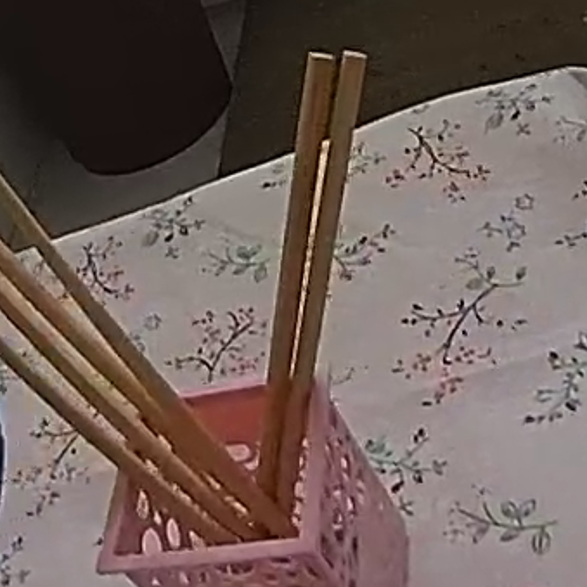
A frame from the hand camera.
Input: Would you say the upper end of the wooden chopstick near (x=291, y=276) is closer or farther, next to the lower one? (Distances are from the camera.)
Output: closer
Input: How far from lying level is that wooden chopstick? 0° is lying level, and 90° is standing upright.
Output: 50°
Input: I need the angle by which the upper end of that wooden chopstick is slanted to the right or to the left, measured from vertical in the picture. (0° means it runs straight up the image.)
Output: 7° right
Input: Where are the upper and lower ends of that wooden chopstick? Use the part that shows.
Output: (x=321, y=52) and (x=265, y=498)
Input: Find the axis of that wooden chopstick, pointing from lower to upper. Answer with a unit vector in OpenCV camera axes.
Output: x=0.12, y=-0.95, z=-0.28
